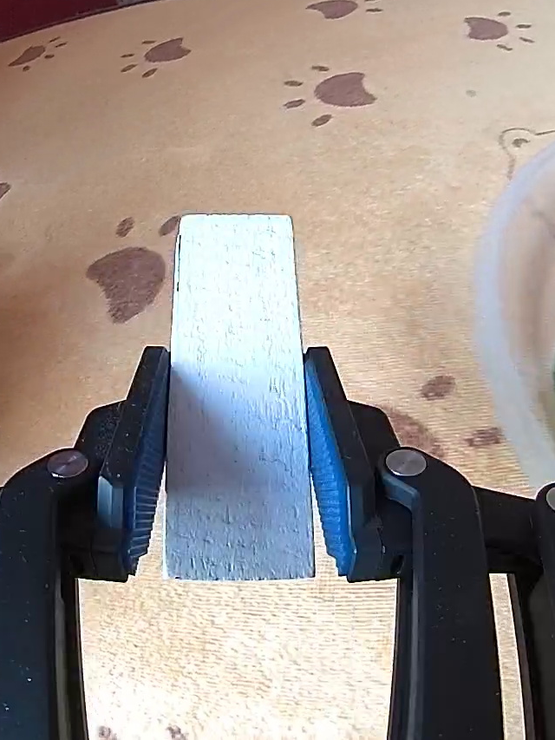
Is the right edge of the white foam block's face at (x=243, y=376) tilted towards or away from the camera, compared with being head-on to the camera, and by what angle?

0°

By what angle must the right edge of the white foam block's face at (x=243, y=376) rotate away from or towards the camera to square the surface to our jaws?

0°

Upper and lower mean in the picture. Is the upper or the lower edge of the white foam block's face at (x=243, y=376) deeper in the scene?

upper

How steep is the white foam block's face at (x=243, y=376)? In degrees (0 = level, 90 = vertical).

14°

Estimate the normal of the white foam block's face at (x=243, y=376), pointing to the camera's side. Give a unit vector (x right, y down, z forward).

[0.06, -0.36, -0.93]

